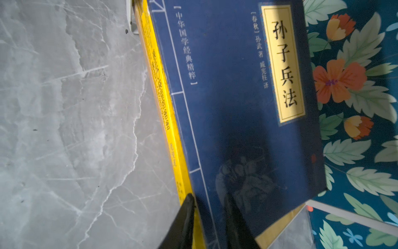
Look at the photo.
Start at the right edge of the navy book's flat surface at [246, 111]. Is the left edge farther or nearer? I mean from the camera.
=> nearer
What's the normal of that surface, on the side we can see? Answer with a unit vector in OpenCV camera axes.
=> (0.30, 0.03, -0.95)
